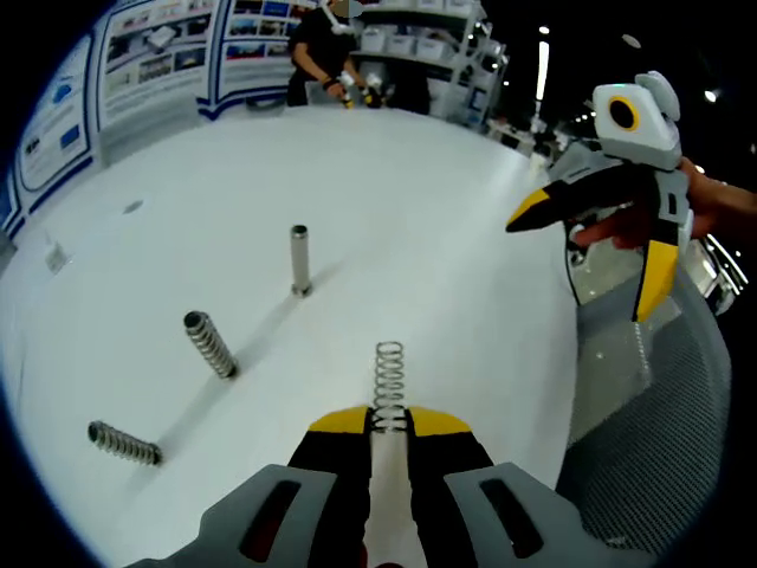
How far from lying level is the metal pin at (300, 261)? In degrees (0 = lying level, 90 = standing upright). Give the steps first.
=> Ends: upper (298, 225); lower (303, 297)
Axis, lower to upper (right, down, forward): (0.17, -0.67, -0.72)
Up: (0.17, -0.68, -0.71)
Result: 89°
